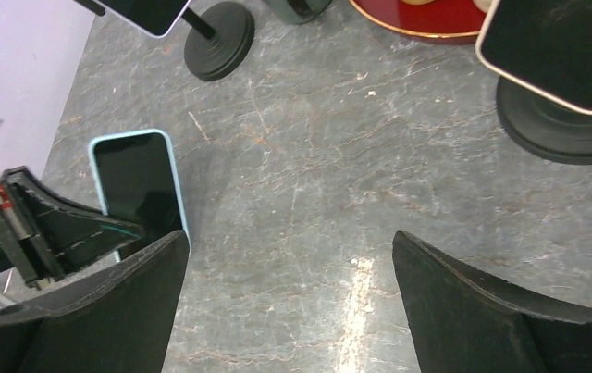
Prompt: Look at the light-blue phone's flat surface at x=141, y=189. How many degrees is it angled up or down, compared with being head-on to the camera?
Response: Down by 14 degrees.

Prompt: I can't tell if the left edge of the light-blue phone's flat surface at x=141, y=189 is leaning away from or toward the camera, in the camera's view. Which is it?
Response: Toward the camera.

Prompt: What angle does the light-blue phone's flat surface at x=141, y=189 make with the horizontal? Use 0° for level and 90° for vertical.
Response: 70 degrees.

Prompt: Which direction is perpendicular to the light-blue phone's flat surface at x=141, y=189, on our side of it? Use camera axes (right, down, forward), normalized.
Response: (0.56, 0.23, -0.80)

